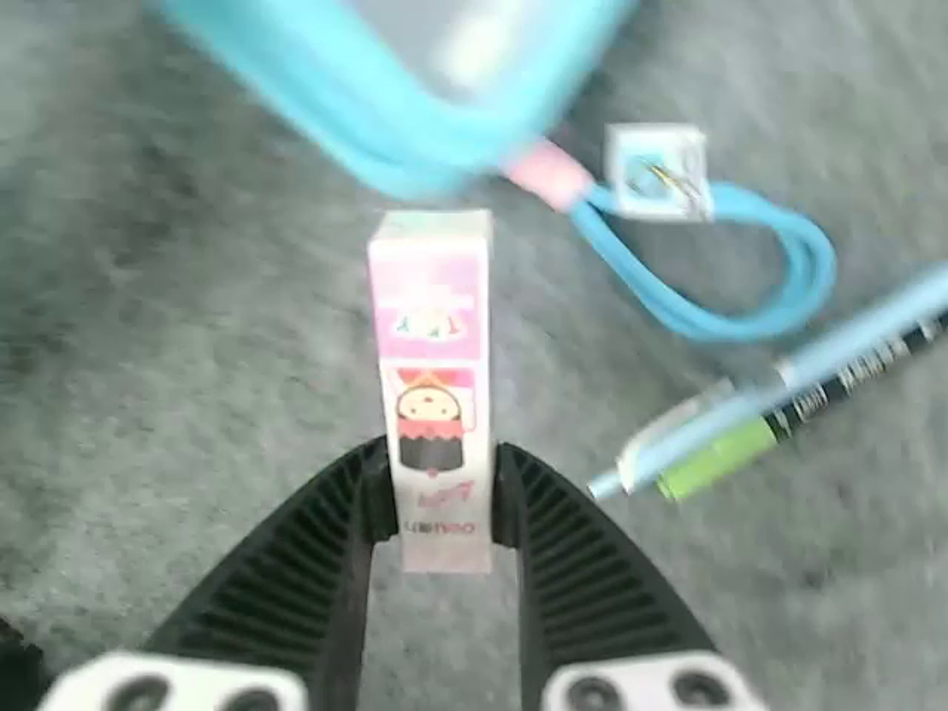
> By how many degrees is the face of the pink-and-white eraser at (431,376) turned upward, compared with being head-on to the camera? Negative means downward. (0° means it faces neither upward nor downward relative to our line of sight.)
-28
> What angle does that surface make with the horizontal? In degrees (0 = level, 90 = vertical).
17 degrees.
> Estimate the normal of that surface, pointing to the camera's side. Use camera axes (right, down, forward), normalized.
x=-0.06, y=0.44, z=-0.90
